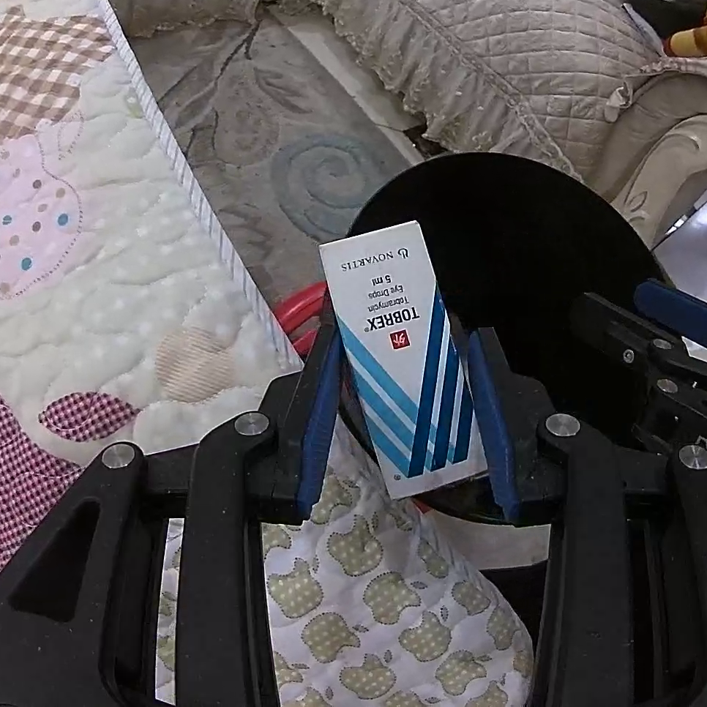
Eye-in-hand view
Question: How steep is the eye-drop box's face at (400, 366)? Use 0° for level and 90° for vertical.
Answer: 18 degrees

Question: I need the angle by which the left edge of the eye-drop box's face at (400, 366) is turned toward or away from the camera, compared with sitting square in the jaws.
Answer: Toward by 3 degrees

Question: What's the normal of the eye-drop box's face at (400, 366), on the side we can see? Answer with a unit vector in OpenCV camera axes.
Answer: [-0.04, -0.03, -1.00]

